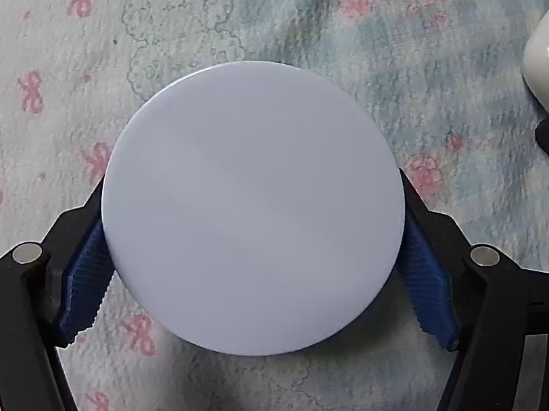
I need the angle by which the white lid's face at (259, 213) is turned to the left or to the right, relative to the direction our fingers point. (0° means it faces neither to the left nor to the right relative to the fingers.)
4 degrees left
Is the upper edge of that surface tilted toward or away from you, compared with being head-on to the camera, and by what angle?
3 degrees toward
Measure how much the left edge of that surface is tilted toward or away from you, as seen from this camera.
3 degrees away
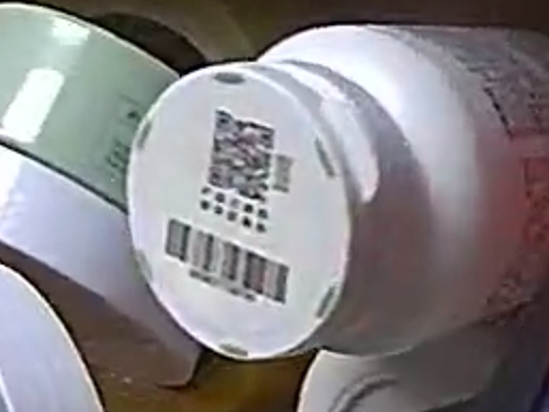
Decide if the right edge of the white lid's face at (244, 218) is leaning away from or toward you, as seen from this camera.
toward
